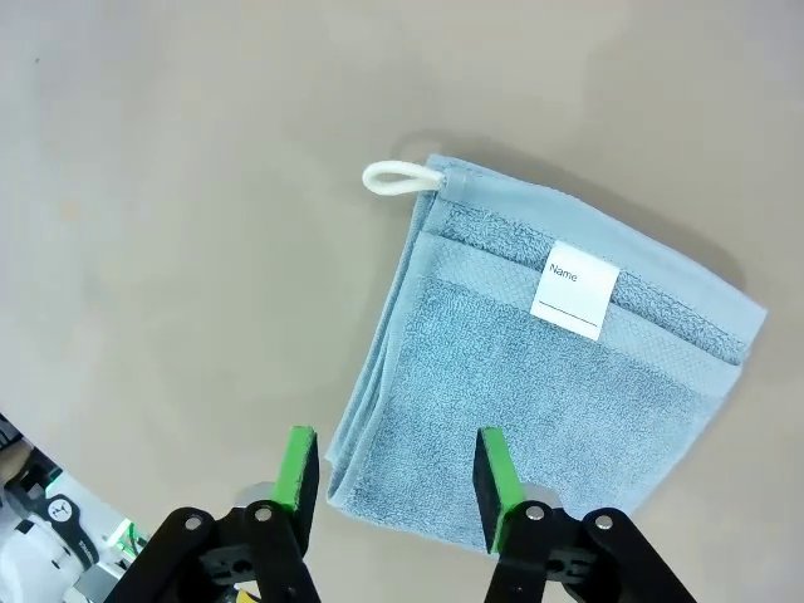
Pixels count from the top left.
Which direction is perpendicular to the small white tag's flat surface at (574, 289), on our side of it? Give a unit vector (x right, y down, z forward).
(-0.22, 0.31, -0.93)
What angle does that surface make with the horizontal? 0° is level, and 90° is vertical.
3°
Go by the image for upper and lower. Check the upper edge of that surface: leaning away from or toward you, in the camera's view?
Toward
